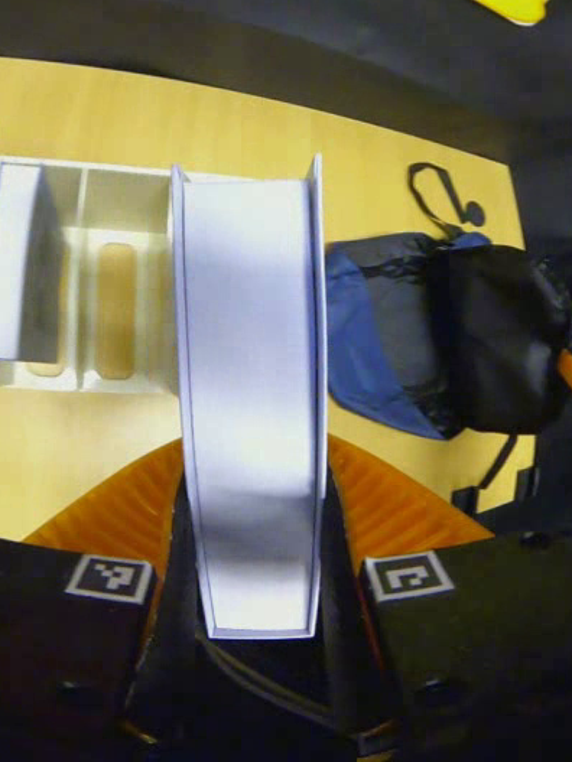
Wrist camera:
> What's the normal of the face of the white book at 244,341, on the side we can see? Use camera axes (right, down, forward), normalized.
[0.15, 0.18, -0.97]
